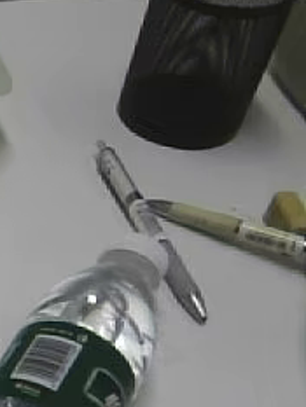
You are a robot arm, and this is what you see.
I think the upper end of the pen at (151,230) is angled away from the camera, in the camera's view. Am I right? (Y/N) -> Y
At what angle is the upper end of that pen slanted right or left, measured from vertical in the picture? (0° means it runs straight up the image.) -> Left by 33°.
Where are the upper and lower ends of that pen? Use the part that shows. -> (96,143) and (208,320)
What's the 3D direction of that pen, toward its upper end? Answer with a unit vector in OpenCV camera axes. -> x=-0.42, y=-0.69, z=0.60
